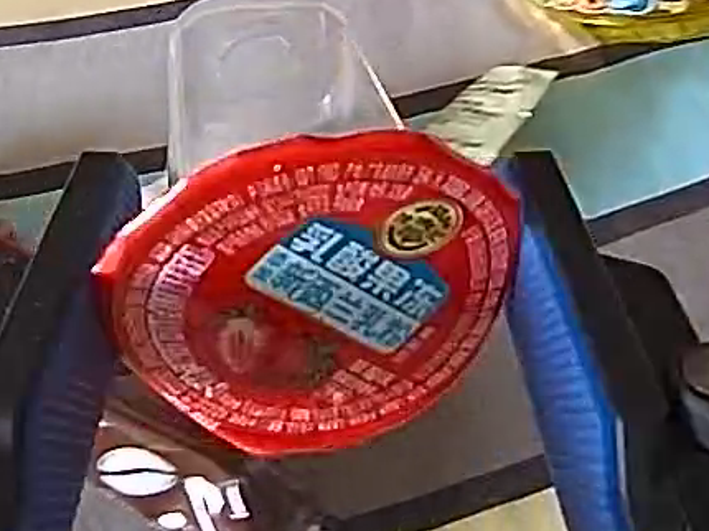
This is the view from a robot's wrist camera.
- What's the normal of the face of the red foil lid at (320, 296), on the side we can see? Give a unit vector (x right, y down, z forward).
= (0.21, 0.61, -0.76)
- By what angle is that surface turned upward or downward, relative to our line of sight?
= 40 deg down
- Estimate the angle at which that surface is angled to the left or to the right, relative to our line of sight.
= 14 deg right
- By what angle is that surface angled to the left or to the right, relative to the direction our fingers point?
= 10 deg right
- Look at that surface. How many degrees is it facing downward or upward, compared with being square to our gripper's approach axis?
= 3 deg down
